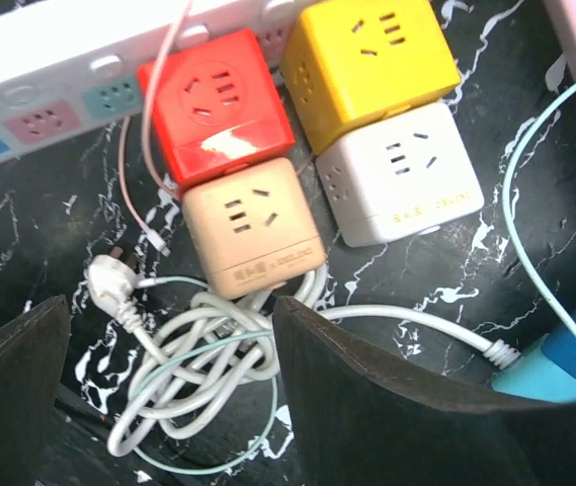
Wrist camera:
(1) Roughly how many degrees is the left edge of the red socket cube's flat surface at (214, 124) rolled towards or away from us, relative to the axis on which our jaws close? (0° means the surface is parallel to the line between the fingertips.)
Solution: away by 2 deg
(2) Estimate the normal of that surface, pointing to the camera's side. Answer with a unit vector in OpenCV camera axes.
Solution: [0.23, -0.03, -0.97]
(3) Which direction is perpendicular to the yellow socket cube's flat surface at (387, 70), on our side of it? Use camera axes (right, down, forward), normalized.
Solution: [0.17, -0.02, -0.98]
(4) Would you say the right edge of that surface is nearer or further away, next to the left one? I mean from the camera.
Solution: further away
